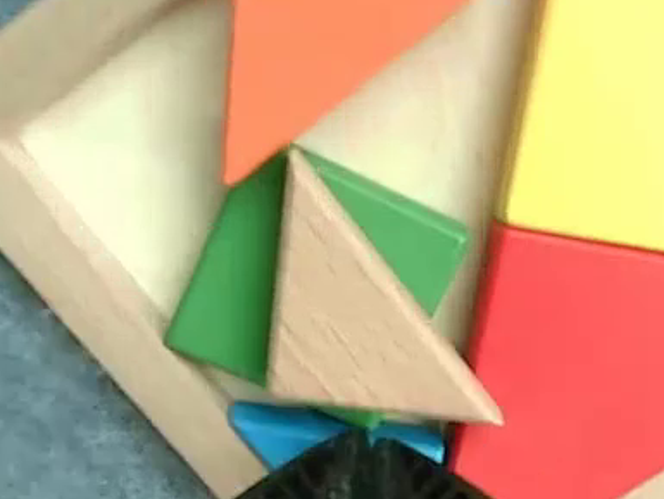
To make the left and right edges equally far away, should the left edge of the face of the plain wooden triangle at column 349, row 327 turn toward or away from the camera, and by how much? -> Turn it 3° toward the camera.
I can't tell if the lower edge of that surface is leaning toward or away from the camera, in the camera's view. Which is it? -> Away.
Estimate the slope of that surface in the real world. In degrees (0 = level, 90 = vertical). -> 0°.
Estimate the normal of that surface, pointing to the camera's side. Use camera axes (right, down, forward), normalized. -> x=-0.07, y=0.19, z=-0.98
